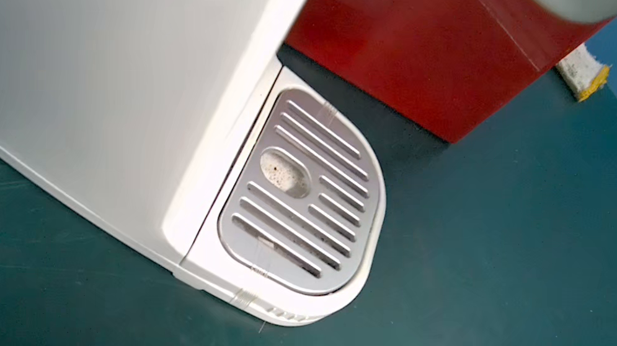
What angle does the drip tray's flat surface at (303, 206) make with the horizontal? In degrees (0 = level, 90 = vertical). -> 1°.
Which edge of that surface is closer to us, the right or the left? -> The left edge.
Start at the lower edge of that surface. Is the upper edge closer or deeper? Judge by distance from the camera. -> Deeper.
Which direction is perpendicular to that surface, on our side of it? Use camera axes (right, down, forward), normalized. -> (0.51, -0.41, -0.75)
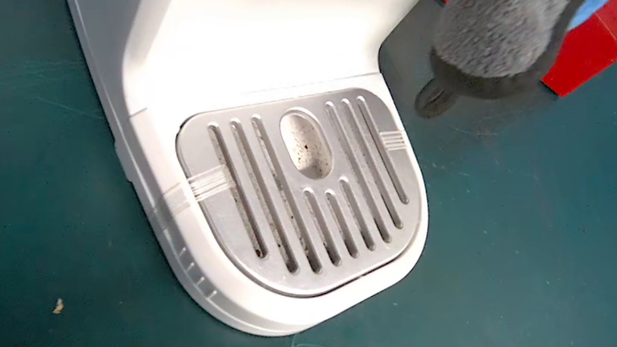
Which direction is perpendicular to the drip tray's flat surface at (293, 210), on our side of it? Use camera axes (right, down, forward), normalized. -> (0.49, -0.37, -0.79)
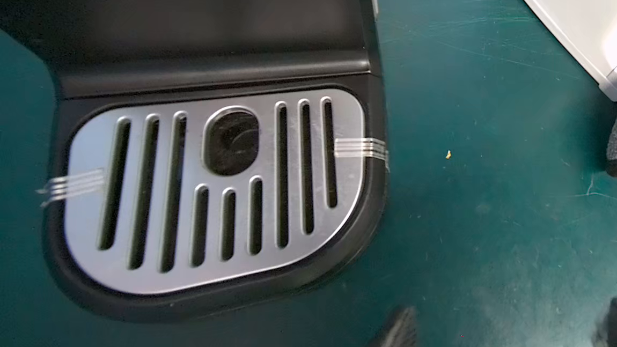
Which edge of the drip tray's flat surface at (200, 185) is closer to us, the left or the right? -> The right edge.
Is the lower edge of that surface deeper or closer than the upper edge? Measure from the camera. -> Closer.
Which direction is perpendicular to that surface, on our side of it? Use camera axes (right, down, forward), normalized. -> (-0.24, -0.19, -0.95)
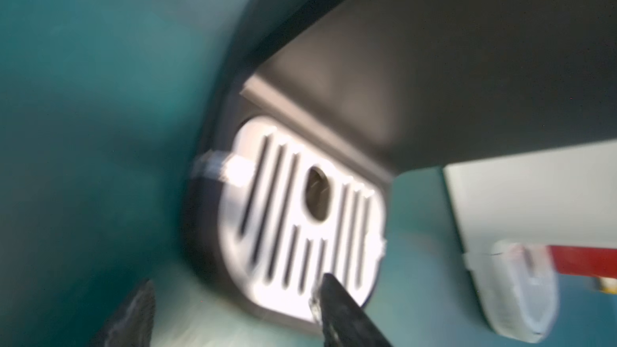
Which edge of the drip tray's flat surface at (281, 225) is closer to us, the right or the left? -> The left edge.
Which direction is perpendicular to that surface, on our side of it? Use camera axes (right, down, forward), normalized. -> (0.68, -0.02, -0.74)
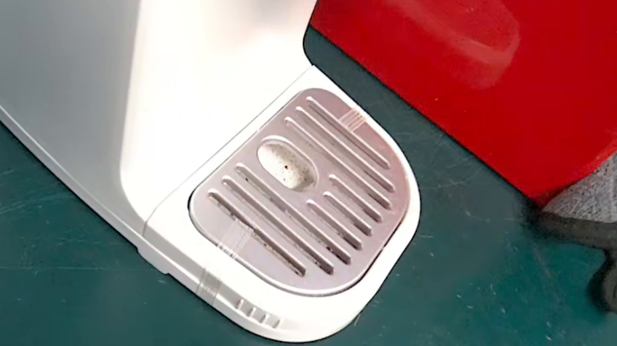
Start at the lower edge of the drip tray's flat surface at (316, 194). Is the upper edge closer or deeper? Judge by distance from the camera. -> Deeper.
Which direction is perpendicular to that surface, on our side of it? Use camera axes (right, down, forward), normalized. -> (0.34, -0.54, -0.77)
